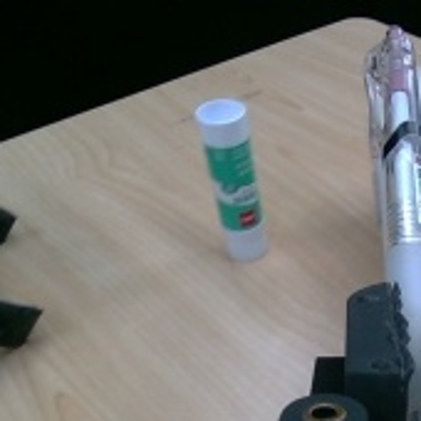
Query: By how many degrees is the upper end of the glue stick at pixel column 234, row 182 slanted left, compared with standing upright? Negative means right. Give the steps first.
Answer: Ends: upper column 218, row 99; lower column 250, row 259
Axis, lower to upper (right, down, forward): [-0.17, -0.80, -0.58]
Up: [-0.18, -0.78, -0.60]
Result: 0
